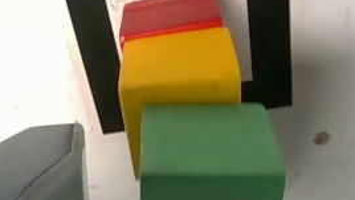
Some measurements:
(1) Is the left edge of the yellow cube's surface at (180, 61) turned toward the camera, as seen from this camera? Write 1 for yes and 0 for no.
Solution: 0
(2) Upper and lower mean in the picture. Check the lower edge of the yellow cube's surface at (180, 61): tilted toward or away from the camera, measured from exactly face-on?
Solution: toward
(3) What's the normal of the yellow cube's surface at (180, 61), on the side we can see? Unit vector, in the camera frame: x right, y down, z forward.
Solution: x=-0.10, y=-0.86, z=-0.50
